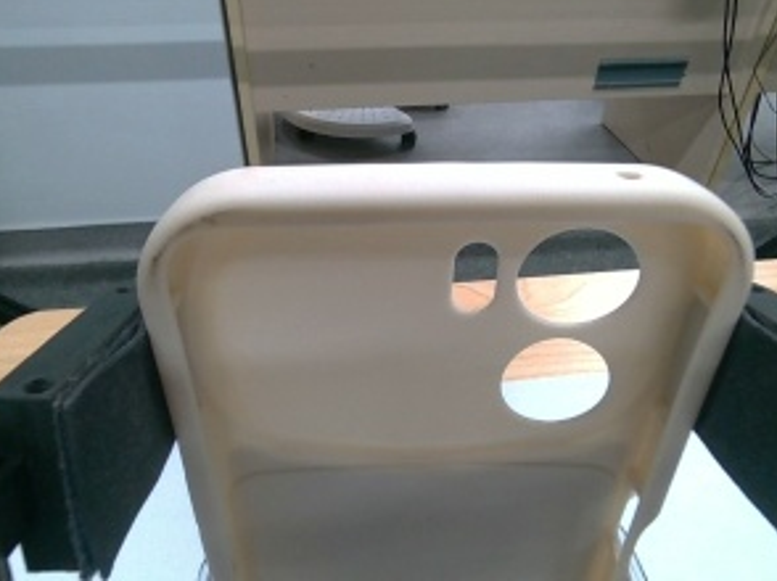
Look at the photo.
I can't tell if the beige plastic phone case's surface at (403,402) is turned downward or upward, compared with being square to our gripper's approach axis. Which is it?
Downward
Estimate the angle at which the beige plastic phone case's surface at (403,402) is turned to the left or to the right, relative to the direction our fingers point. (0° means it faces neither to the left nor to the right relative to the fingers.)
To the right by 4°
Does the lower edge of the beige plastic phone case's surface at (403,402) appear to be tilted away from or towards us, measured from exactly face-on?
Away from us
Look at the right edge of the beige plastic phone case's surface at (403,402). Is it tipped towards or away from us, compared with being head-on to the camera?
Away from us
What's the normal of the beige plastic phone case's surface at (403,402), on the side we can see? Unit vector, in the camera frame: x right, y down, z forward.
[0.09, 0.53, -0.84]
